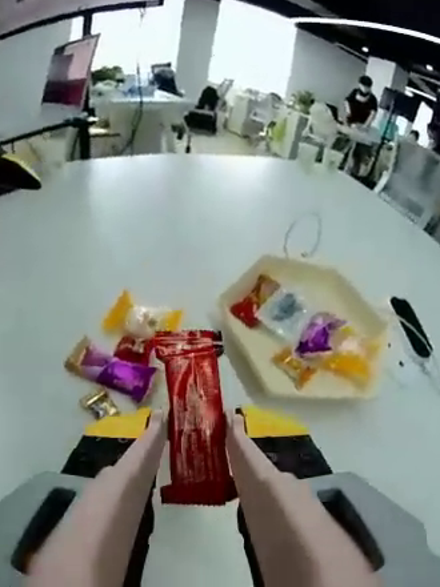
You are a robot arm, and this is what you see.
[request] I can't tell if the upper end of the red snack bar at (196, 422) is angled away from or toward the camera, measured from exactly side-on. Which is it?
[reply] away
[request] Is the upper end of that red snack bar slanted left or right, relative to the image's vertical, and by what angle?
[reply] 3° left
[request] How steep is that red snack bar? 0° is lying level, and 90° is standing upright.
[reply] 3°
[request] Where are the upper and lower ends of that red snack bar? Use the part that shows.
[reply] (192, 337) and (200, 506)
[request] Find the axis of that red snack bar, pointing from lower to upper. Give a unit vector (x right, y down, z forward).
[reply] [-0.10, -0.75, 0.65]
